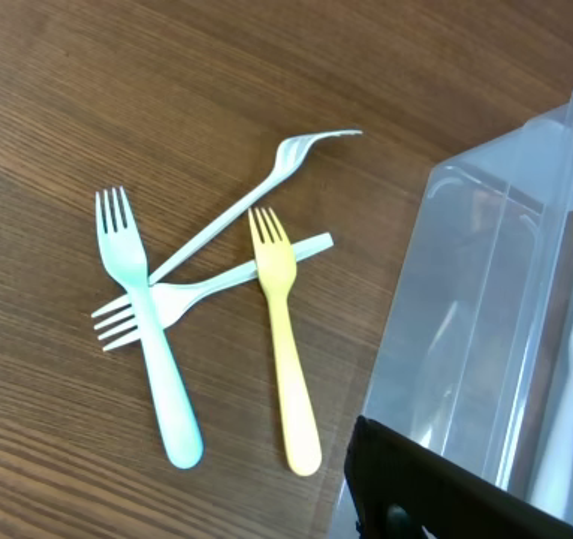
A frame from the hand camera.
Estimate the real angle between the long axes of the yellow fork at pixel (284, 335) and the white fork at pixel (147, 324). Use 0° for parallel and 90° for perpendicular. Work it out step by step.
Ends: upper (266, 206); lower (302, 475)
Axis, lower to upper (right, down, forward): [-0.13, -0.99, 0.05]
Other ends: upper (103, 191); lower (193, 466)
Other axis, lower to upper: [-0.32, -0.95, -0.02]
Result: 12 degrees
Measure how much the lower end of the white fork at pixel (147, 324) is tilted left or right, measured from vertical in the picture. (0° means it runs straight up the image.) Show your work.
Ends: lower (193, 466); upper (103, 191)
Result: right by 18 degrees
